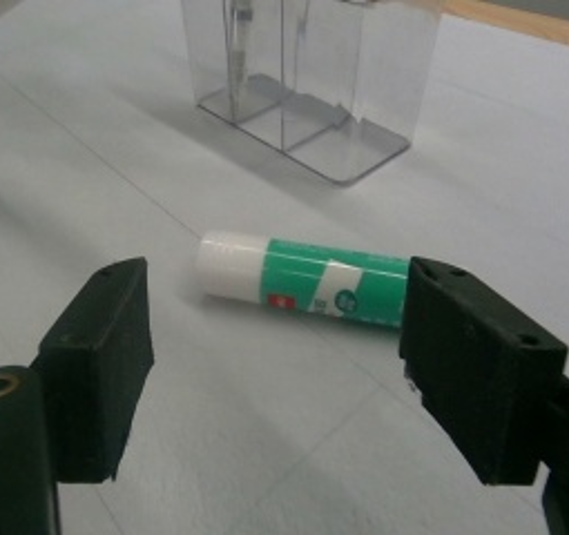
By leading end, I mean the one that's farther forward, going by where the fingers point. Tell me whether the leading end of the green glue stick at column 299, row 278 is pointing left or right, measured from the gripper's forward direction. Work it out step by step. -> Ends: left column 198, row 259; right column 404, row 298
Axis, right to left (right, down, forward): x=-0.97, y=-0.18, z=0.14
Fingers: x=-0.10, y=-0.30, z=0.95
Result: Left.
